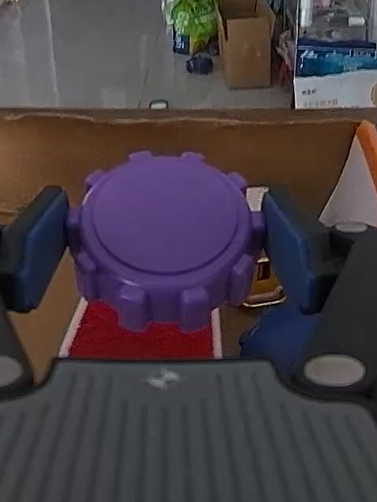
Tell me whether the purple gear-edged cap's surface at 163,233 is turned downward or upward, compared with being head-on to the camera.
Up
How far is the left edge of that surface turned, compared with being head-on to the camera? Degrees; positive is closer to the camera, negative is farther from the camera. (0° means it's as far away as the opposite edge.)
2
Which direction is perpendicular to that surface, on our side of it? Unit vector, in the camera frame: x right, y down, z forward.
x=0.05, y=-0.60, z=-0.80
